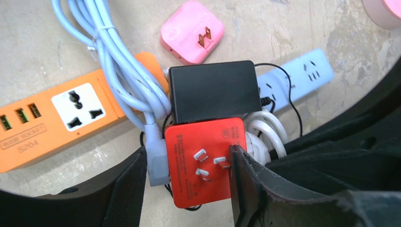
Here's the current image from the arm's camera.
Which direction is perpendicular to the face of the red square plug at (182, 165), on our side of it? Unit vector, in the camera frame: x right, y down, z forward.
(0.16, -0.01, -0.99)
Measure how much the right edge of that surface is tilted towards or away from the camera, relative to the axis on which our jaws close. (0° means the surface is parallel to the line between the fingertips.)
10° away
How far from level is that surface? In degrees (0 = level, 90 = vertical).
7°
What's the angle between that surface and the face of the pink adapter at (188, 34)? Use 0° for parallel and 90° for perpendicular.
5°
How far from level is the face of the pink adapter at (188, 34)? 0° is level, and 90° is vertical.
2°
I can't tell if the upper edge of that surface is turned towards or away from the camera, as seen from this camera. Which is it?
away
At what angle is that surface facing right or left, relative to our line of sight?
11° right
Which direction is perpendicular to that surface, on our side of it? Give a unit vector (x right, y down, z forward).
(0.22, -0.08, -0.97)
